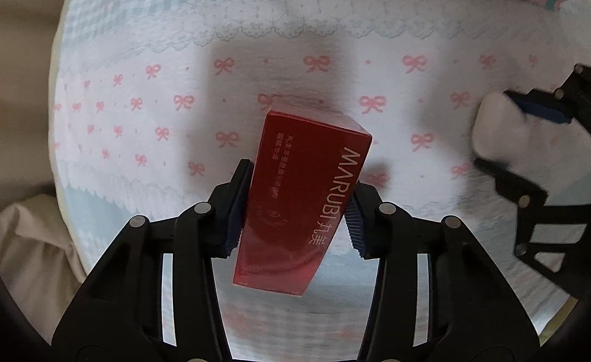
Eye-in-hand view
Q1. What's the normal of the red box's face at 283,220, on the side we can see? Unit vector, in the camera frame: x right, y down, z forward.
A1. [-0.02, 0.46, -0.89]

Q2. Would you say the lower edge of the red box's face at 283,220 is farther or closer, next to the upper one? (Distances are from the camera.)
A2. Farther

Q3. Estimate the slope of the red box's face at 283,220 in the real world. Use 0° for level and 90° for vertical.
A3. 13°

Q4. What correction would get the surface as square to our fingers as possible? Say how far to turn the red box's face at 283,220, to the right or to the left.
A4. Turn it to the right by 1°

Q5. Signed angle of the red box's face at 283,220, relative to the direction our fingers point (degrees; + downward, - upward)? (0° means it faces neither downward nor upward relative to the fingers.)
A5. -5

